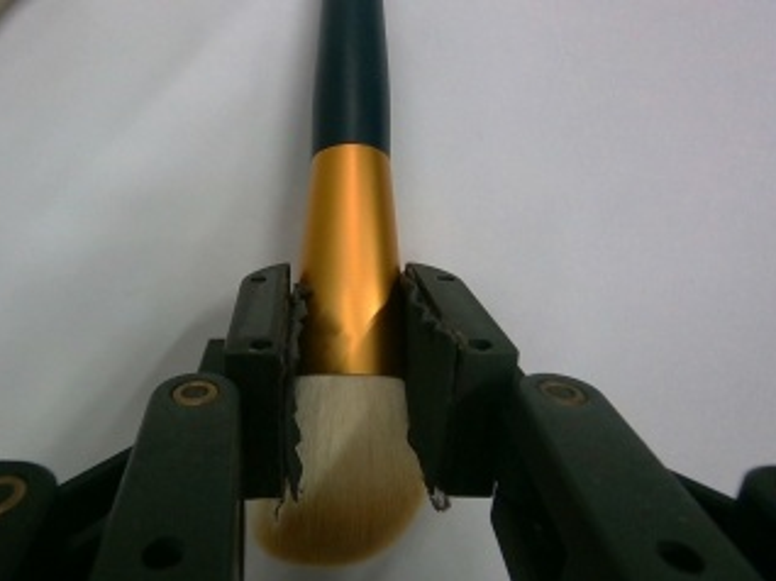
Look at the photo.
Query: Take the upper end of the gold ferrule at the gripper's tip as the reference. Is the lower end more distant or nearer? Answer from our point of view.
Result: Nearer.
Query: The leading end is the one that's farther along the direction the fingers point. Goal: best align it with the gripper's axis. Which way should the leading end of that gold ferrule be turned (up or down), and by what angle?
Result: Turn it 60° down.
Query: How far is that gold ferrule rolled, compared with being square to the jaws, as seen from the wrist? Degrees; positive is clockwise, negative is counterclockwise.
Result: -1
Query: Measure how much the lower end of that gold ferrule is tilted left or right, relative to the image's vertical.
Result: 3° right.
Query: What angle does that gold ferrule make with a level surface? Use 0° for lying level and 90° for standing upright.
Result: 0°.
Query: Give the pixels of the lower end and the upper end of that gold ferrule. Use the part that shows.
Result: (356, 374) and (345, 145)
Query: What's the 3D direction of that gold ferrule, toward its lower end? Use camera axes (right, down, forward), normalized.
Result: [0.06, 0.97, -0.22]
